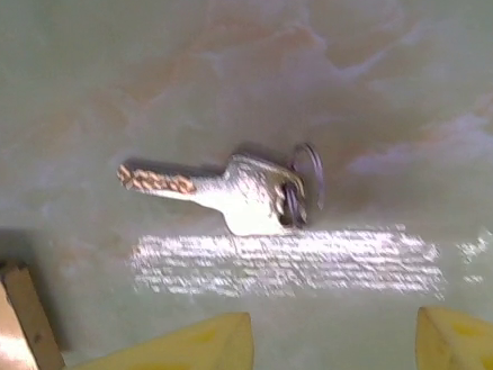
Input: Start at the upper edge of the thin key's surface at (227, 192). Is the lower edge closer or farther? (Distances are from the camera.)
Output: Farther
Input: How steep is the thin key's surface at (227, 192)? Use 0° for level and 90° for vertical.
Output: 0 degrees
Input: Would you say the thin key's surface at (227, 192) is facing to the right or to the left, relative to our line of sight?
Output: Left
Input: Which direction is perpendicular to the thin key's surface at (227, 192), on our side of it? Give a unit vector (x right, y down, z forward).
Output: (-0.29, 0.35, -0.89)
